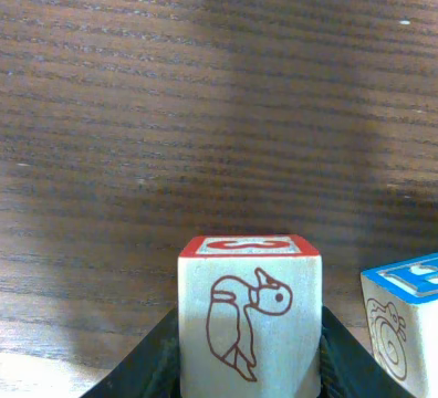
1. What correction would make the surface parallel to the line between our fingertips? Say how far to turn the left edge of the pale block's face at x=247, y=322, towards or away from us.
turn it 3° away from us
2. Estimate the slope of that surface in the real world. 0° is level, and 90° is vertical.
7°
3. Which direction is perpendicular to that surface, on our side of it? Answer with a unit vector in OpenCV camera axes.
(-0.03, -0.02, -1.00)
